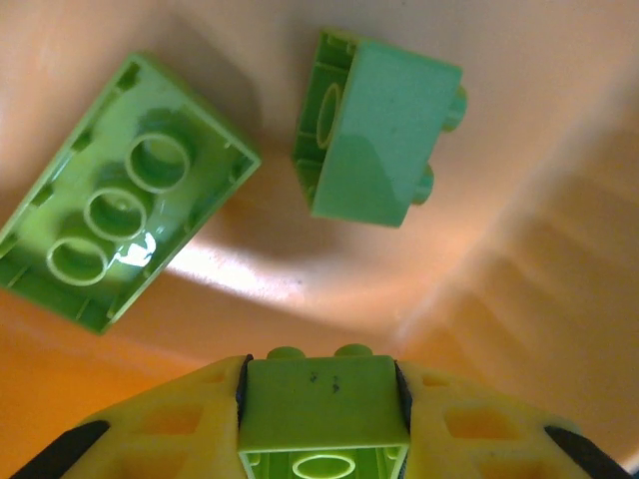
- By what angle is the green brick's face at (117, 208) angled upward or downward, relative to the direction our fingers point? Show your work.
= Normal (right, down, forward): (0.18, 0.49, -0.85)
Fingers: (0.02, -0.46, 0.89)
Result: 3° downward.
